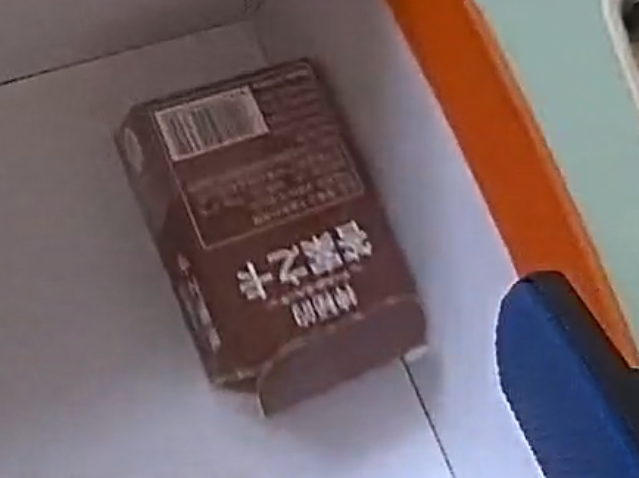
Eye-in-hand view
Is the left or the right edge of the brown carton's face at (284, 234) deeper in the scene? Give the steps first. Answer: Normal (right, down, forward): x=0.29, y=-0.20, z=-0.94
Result: Right
